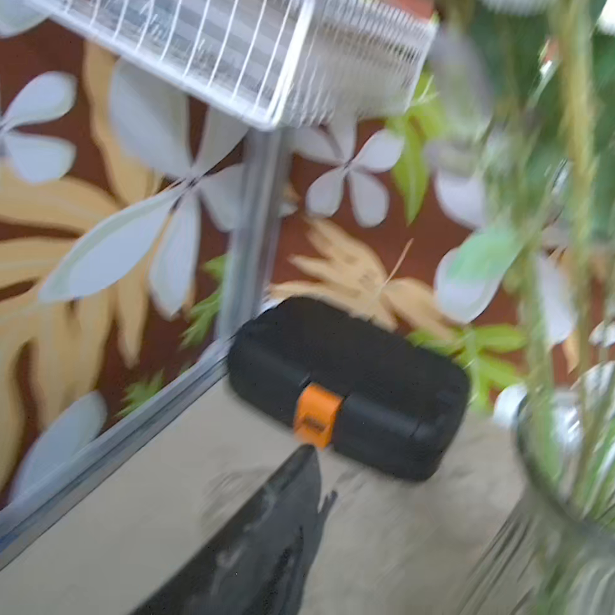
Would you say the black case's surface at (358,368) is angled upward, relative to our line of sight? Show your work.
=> Normal (right, down, forward): [0.16, -0.85, -0.51]
Result: Yes
